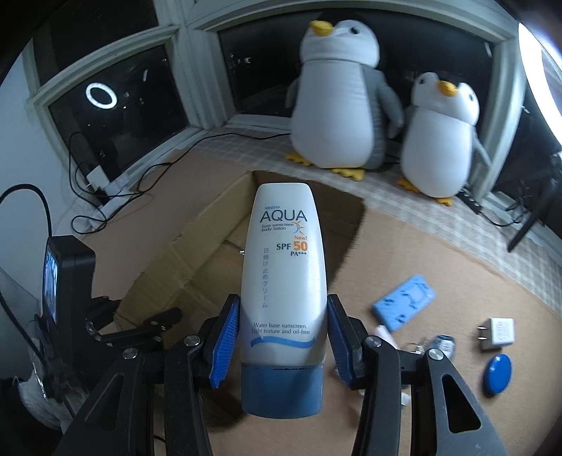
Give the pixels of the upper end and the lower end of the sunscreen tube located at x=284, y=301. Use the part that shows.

x=283, y=182 and x=284, y=418

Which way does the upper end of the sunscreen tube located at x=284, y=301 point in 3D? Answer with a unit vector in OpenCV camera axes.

(0.00, -0.88, 0.47)

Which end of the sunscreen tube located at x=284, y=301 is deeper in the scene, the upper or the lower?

Upper

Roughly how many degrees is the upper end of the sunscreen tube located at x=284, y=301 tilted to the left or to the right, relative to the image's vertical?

0°

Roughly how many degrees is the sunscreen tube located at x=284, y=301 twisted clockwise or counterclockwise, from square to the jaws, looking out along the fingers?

0°

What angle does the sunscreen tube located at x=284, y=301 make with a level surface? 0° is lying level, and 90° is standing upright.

13°

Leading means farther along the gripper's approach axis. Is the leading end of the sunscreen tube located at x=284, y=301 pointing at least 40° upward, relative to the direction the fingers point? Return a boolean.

True

